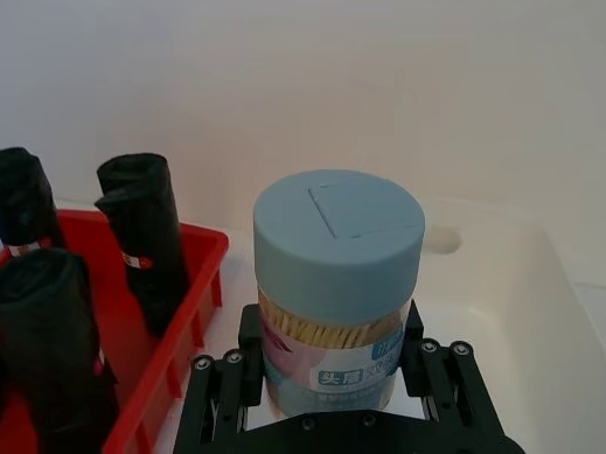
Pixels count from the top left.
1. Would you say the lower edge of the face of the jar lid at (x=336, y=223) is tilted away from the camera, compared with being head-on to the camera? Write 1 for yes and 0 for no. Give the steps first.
Normal (right, down, forward): [0.04, -0.80, -0.59]
Result: 0
